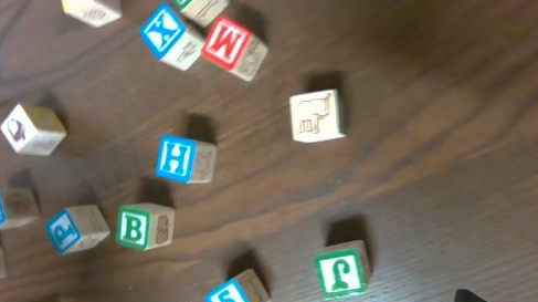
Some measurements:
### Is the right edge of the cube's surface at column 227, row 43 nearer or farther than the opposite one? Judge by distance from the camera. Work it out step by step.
Normal (right, down, forward): (-0.34, -0.01, -0.94)
Result: nearer

